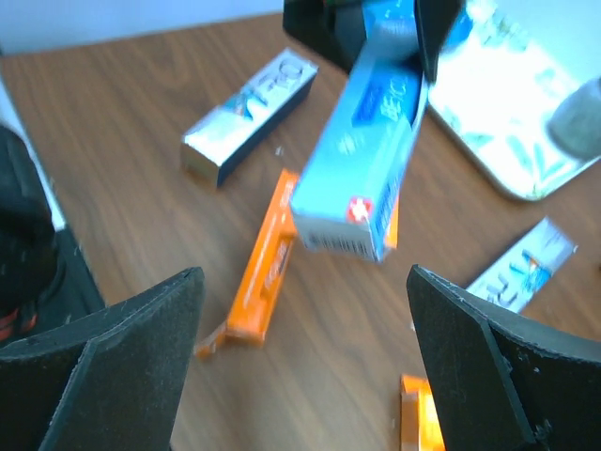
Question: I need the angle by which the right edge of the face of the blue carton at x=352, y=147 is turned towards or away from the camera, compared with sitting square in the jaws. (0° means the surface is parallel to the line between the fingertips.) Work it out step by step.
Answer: Normal (right, down, forward): [-0.15, -0.58, -0.80]
Line between the fingertips: [1.00, 0.00, -0.02]
Result: Towards the camera by 7°

